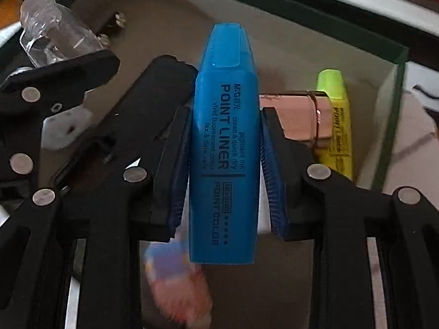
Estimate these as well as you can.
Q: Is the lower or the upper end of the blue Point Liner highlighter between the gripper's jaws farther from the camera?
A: upper
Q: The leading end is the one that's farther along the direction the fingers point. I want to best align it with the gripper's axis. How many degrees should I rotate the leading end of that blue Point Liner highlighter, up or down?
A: turn it down by 37°
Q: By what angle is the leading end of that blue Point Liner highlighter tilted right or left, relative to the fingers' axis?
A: right by 1°
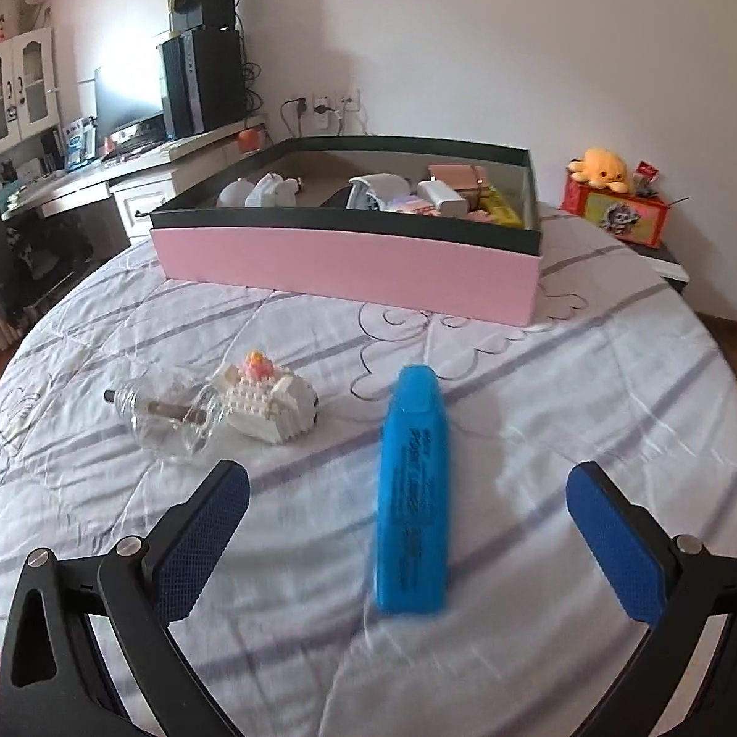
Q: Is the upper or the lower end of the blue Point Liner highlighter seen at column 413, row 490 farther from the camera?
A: upper
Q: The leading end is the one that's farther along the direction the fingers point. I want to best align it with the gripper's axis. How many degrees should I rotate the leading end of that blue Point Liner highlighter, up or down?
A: turn it down by 31°
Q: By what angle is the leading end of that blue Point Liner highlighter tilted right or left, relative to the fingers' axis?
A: right by 3°
